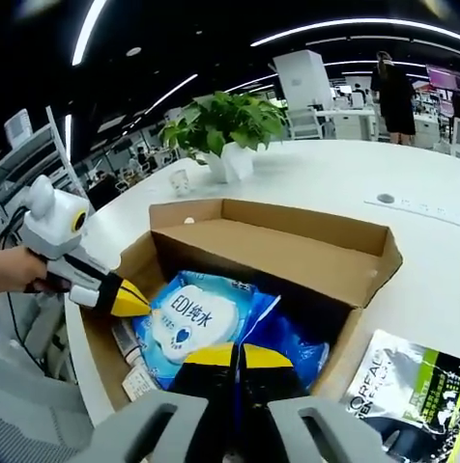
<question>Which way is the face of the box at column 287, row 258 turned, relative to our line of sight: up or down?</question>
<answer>Up.</answer>
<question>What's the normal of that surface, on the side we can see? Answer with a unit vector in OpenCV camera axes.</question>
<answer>[0.04, -0.98, -0.21]</answer>
